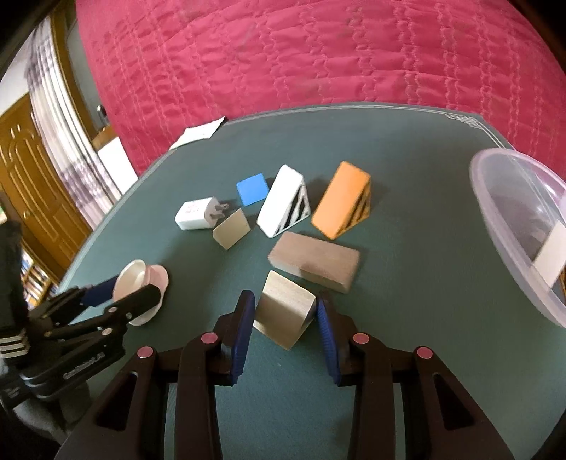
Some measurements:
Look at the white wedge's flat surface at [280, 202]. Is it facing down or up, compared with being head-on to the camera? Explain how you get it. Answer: Normal (right, down, forward): [-0.71, -0.08, -0.70]
Result: Up
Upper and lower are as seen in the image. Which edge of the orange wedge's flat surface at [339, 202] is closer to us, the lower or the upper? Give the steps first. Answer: Normal (right, down, forward): [-0.75, -0.08, -0.65]
Result: Lower
